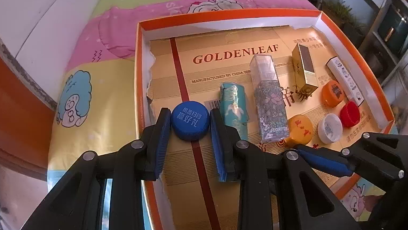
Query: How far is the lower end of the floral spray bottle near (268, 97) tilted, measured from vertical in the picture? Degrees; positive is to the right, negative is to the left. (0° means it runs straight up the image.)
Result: 11
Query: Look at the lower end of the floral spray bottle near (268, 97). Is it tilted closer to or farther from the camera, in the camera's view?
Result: Closer to the camera.
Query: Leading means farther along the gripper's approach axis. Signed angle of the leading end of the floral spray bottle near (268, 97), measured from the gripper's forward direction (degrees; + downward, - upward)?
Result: -40
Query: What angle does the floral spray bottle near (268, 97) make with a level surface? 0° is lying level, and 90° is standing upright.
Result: 5°.
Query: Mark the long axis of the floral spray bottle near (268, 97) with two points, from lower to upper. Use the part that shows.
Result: (275, 141) and (258, 54)
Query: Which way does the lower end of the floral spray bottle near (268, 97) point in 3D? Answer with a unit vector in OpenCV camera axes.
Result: (0.00, 0.95, -0.32)
